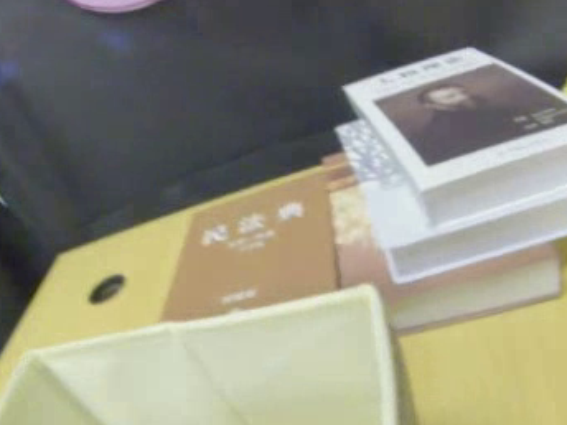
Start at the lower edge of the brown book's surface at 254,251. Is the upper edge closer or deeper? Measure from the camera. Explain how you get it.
Normal (right, down, forward): x=-0.40, y=-0.77, z=-0.50
Result: Deeper

